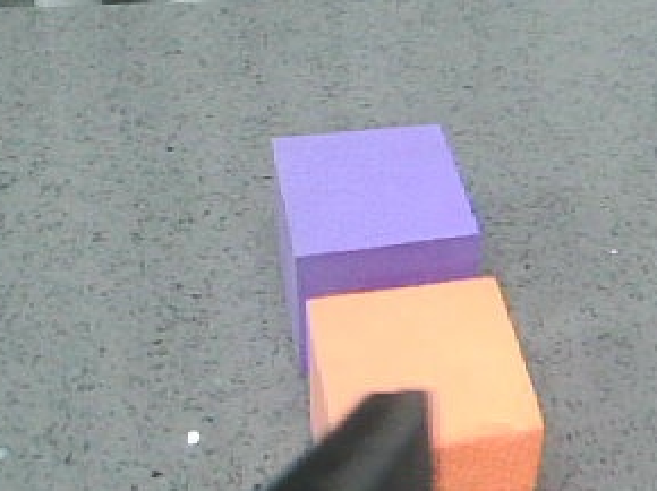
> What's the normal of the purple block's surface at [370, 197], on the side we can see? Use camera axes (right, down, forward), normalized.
x=-0.04, y=-0.72, z=-0.69
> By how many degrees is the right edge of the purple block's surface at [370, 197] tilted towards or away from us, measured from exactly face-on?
1 degree towards
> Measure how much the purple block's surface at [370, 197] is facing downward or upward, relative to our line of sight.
48 degrees up
